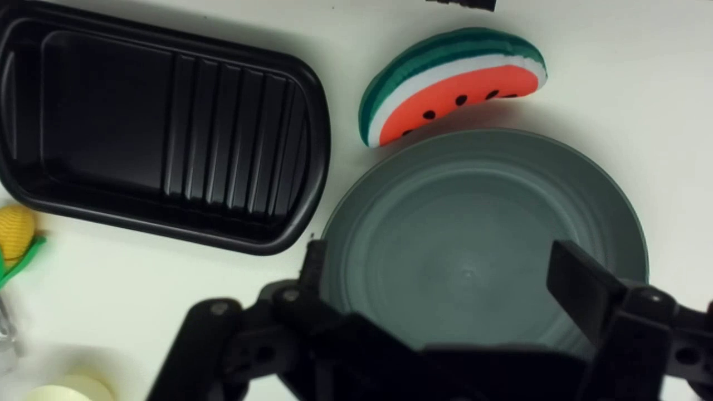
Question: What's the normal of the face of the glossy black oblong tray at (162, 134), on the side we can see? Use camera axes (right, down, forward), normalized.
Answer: [-0.06, 0.29, -0.96]

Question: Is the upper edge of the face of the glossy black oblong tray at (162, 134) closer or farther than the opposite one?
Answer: closer

